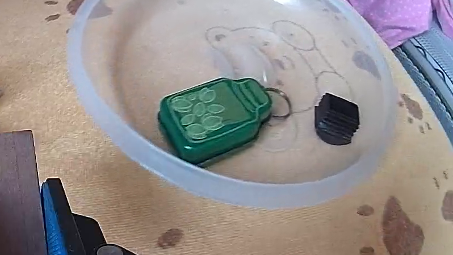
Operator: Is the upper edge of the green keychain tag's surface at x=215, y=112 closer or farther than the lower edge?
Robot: farther
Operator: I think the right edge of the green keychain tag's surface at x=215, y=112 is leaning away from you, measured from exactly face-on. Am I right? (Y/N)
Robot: Y
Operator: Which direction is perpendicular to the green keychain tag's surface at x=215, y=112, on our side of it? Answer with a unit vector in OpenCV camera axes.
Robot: [0.16, -0.63, -0.76]
